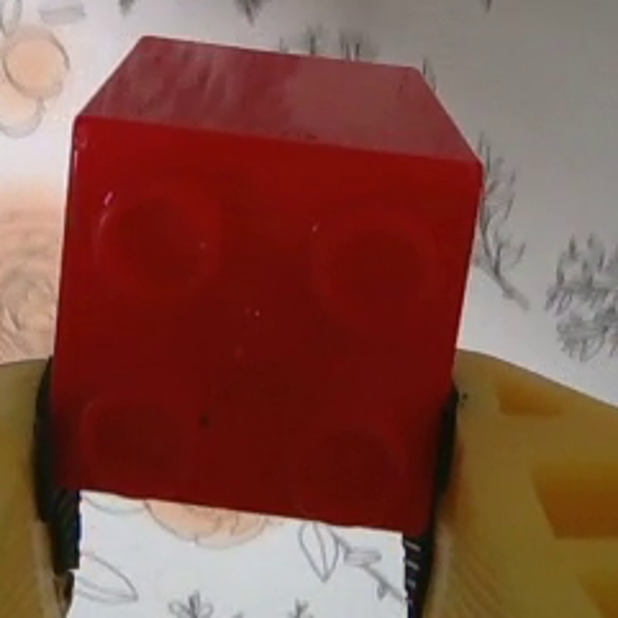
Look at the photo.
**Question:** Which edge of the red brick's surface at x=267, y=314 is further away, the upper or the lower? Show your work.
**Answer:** Normal (right, down, forward): (0.02, 0.40, -0.92)
Result: Lower

